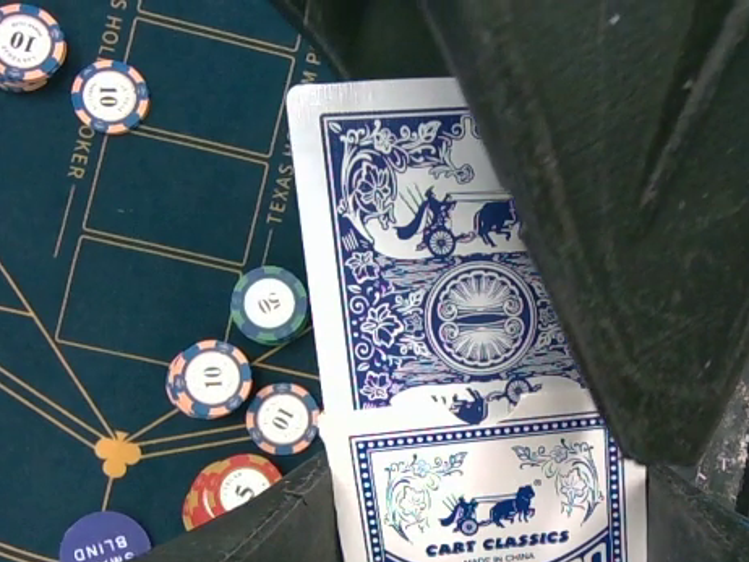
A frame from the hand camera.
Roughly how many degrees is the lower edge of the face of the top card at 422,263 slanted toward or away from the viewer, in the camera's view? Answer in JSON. {"direction": "toward", "degrees": 1}
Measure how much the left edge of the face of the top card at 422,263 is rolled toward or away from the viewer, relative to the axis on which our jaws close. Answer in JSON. {"direction": "toward", "degrees": 3}
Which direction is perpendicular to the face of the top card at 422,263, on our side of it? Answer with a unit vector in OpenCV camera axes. x=-0.13, y=0.01, z=-0.99
